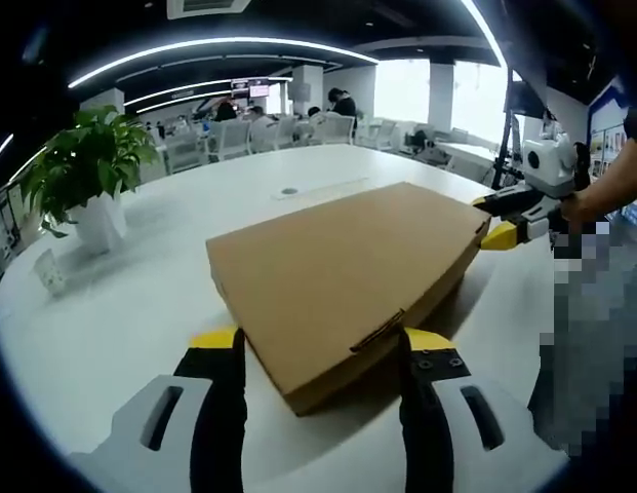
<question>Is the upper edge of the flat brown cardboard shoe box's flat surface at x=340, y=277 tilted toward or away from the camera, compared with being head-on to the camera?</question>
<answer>away</answer>
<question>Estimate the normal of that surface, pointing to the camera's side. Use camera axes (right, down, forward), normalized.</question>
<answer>x=0.00, y=-0.81, z=-0.58</answer>
